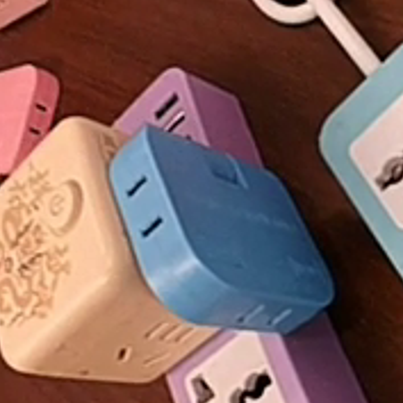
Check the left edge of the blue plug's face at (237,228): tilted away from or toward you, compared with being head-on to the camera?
toward me
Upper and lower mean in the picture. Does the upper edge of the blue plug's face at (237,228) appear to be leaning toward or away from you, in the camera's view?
away from me
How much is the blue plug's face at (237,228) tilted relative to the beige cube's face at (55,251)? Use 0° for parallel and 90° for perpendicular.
88 degrees
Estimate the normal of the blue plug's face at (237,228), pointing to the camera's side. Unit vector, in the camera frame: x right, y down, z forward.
[0.67, -0.59, -0.45]
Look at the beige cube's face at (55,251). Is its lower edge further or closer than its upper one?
closer
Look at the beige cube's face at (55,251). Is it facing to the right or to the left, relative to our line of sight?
to the left
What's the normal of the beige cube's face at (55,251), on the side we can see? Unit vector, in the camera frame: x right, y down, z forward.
[-0.64, -0.23, -0.73]
